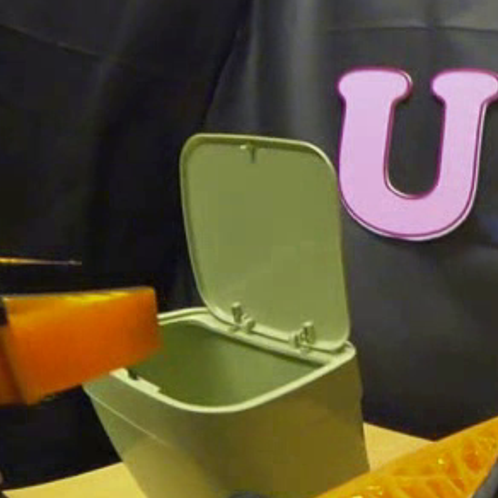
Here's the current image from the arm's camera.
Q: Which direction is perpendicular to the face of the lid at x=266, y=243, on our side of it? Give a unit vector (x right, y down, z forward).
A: x=-0.70, y=0.24, z=-0.67
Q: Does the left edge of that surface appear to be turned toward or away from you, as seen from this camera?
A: Away
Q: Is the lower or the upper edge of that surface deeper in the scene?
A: Lower
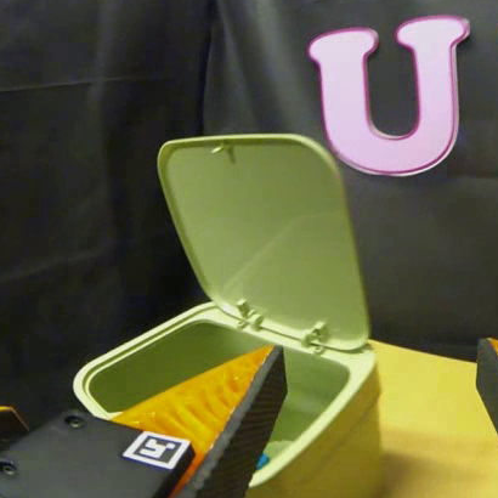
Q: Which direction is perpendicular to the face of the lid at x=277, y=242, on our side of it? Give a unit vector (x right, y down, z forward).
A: x=-0.67, y=0.50, z=-0.55
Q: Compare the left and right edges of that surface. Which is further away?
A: Left
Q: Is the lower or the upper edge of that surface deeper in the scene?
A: Lower
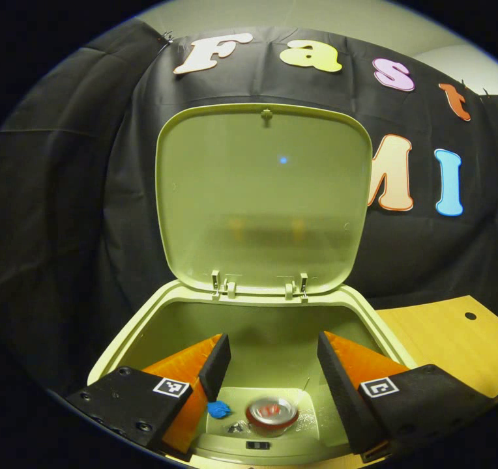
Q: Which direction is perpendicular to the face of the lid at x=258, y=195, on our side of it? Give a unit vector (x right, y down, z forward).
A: x=-0.05, y=0.35, z=-0.94
